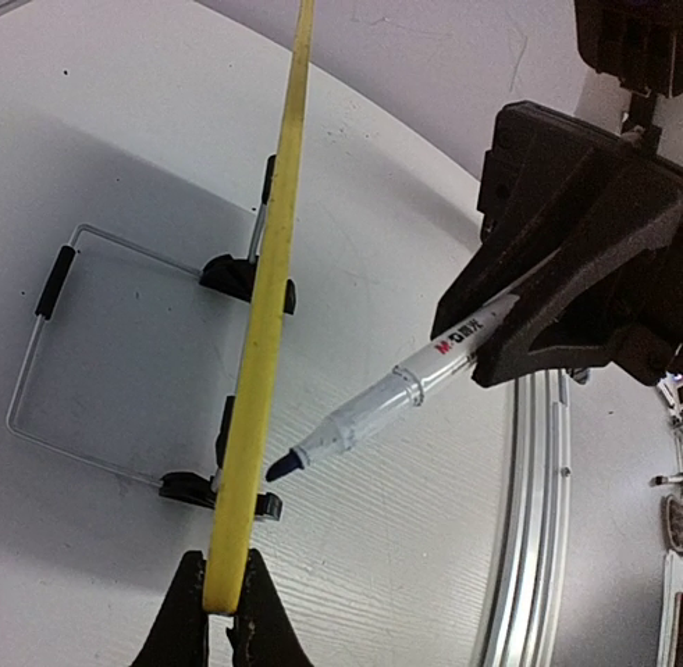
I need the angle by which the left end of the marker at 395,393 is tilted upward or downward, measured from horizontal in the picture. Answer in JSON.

{"direction": "down", "degrees": 37}

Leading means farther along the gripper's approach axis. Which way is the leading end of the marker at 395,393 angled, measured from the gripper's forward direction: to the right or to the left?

Right.

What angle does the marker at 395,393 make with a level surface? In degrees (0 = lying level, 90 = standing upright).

18°.

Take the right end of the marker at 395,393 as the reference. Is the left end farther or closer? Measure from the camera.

Closer.

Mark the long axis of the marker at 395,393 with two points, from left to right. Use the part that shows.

268,481 and 516,296

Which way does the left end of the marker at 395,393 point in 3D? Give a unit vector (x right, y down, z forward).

(-0.76, 0.47, -0.44)

